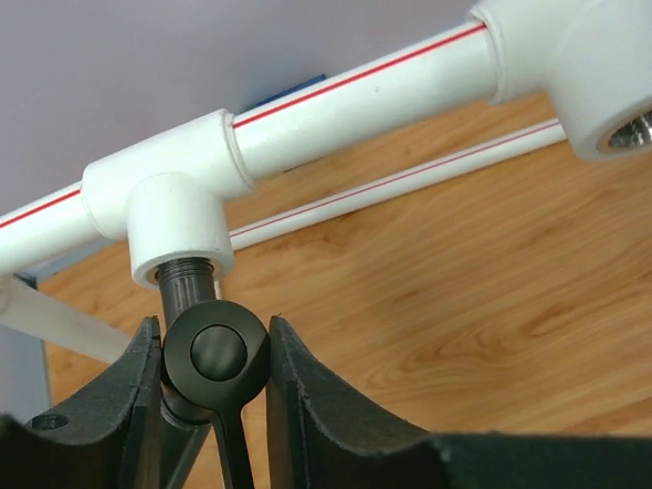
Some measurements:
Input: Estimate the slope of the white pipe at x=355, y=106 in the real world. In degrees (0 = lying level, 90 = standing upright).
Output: 2°
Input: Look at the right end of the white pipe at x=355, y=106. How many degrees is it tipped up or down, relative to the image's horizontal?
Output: up by 22°
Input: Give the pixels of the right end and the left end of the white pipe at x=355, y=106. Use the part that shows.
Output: x=492, y=51 and x=239, y=152
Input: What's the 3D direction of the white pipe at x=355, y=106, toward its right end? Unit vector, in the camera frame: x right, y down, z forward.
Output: [0.95, -0.31, -0.10]
